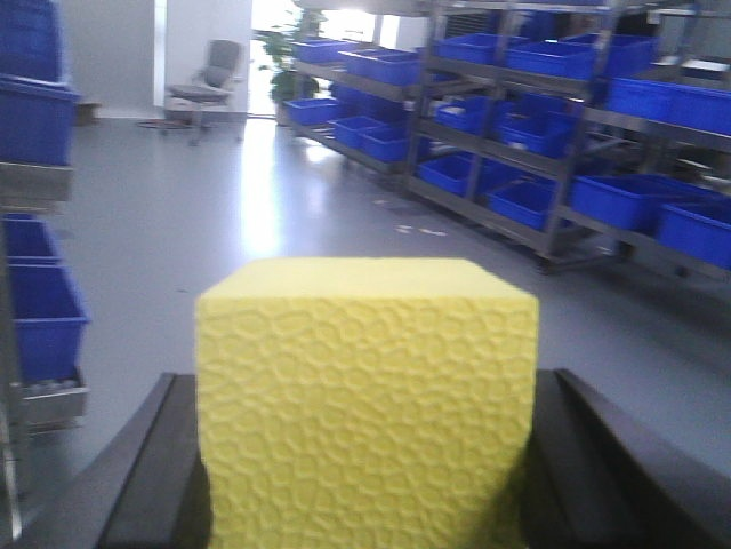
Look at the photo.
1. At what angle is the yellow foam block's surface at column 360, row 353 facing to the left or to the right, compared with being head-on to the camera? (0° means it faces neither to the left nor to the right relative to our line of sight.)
5 degrees to the right
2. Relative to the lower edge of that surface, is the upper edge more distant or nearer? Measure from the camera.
nearer
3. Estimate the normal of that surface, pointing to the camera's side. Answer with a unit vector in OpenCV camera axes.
(0.09, 0.18, -0.98)
